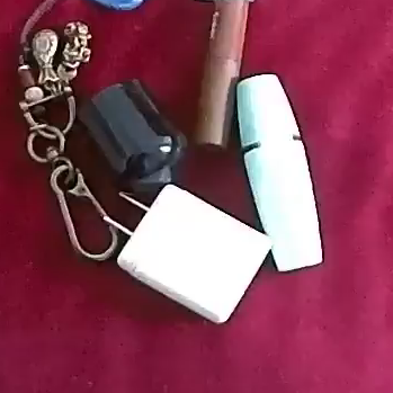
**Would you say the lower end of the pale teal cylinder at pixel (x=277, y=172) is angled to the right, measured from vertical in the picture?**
yes

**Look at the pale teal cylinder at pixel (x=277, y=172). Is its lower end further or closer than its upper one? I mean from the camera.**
closer

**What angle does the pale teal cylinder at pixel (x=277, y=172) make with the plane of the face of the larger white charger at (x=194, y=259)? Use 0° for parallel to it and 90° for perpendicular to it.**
2 degrees

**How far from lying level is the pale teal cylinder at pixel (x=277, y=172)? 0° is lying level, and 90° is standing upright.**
0 degrees

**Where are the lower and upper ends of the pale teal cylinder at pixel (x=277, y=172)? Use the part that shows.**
(x=300, y=269) and (x=254, y=75)

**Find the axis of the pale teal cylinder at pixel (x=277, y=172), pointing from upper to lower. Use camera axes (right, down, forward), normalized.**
[0.19, 0.97, -0.13]

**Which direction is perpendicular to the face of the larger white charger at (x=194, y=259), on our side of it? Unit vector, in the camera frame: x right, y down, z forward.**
[0.03, -0.18, -0.98]

